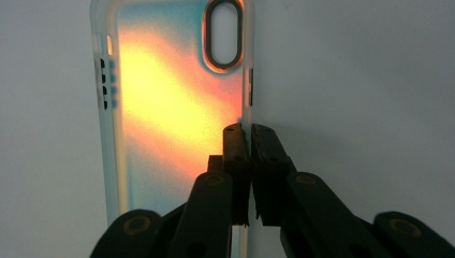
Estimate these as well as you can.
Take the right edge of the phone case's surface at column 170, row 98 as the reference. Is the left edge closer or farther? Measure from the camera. farther
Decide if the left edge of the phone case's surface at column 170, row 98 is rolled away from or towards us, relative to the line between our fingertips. away
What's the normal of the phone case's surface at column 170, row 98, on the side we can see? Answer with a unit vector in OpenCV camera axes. x=-0.18, y=0.17, z=-0.97
